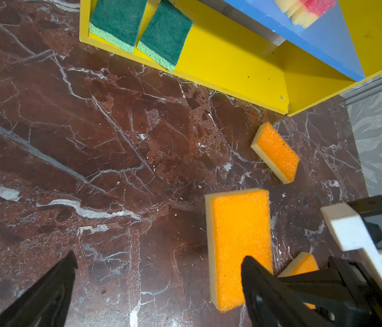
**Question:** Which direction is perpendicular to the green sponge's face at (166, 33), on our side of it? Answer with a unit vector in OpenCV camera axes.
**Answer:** x=0.56, y=-0.24, z=-0.79

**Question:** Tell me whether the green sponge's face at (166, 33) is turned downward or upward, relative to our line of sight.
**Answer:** up

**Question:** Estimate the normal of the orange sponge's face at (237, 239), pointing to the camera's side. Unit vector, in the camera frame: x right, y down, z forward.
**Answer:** x=0.47, y=-0.02, z=-0.88

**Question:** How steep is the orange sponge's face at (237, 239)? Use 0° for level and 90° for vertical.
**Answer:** 15 degrees

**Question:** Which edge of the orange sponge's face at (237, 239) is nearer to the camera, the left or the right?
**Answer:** left

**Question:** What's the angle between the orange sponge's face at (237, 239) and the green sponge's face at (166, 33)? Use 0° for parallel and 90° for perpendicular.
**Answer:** 15 degrees

